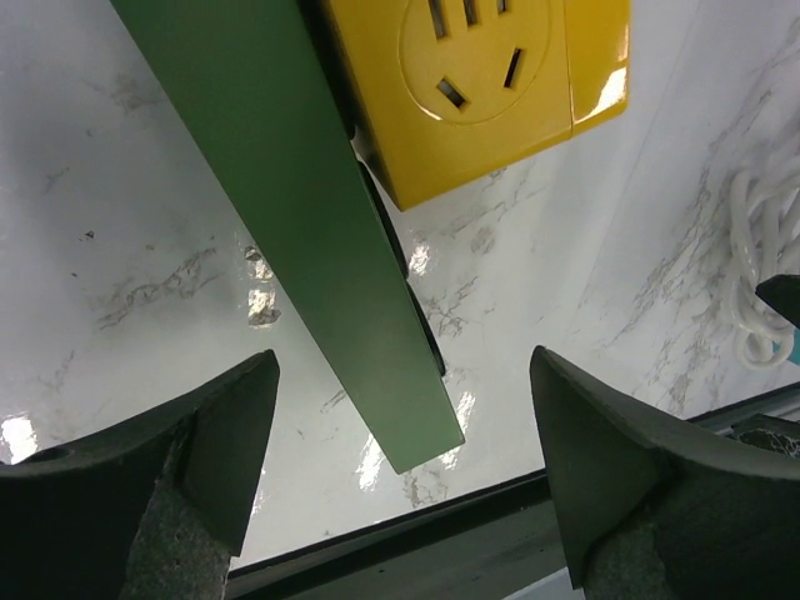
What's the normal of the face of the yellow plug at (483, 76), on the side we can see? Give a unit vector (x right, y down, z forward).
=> x=0.32, y=0.55, z=-0.77
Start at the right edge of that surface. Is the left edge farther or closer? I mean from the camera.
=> Closer.
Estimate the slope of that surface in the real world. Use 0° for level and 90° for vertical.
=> 10 deg.
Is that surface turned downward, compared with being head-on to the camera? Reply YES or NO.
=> YES
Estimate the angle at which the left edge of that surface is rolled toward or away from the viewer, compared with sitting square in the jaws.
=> Toward by 19 deg.
